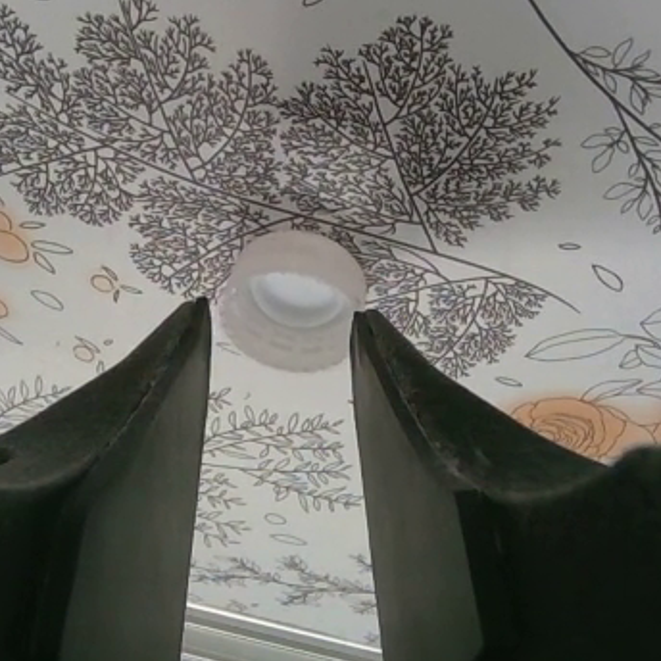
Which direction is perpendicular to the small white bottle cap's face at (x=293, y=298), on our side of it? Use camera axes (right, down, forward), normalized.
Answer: [-0.14, 0.54, -0.83]
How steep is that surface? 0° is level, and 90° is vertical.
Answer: 13°
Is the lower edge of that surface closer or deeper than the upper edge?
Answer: deeper
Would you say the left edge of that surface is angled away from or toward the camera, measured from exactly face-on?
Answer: away from the camera
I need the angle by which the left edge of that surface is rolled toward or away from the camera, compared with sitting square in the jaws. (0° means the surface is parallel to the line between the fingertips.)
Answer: away from the camera by 11°
